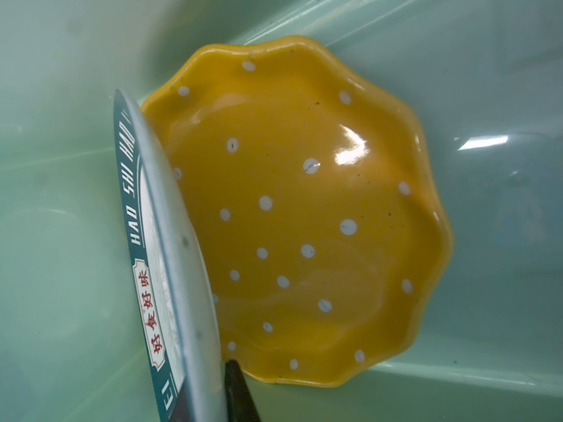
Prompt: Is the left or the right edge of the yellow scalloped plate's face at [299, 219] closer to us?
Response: Right

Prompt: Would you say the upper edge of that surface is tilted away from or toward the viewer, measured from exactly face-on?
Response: Toward

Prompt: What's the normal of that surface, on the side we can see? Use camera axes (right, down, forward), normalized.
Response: [-0.26, 0.27, -0.93]

